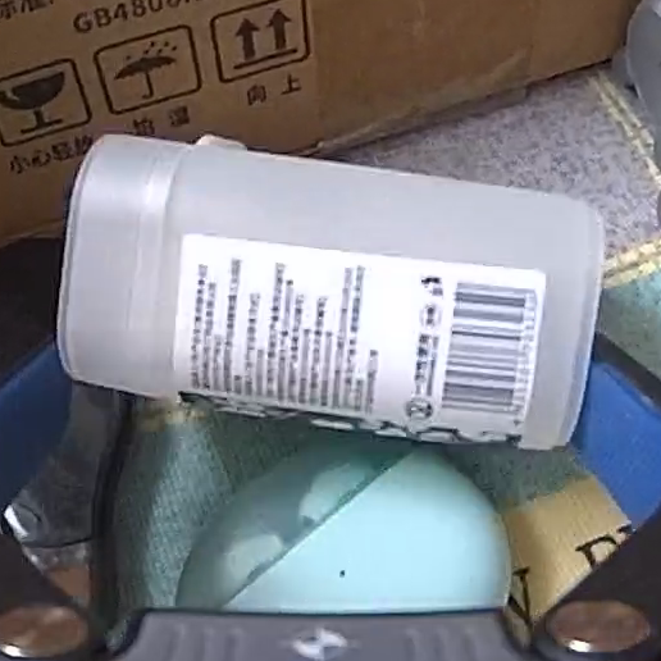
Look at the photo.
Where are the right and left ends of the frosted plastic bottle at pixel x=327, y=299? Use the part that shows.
x=596, y=330 and x=59, y=258

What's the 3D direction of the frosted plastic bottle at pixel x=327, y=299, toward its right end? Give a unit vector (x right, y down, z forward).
[0.99, 0.14, -0.05]

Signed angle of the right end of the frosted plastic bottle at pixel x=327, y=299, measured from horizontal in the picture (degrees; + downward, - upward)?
8

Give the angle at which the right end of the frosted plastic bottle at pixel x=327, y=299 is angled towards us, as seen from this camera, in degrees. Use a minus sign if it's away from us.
4

